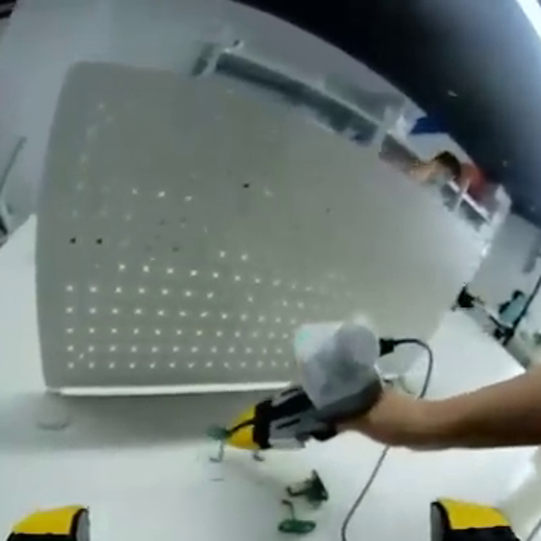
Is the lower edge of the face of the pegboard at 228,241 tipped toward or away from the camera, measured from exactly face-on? Away from the camera
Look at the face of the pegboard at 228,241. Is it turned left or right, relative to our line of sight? Right
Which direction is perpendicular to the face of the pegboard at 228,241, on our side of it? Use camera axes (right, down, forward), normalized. [0.41, 0.44, -0.80]
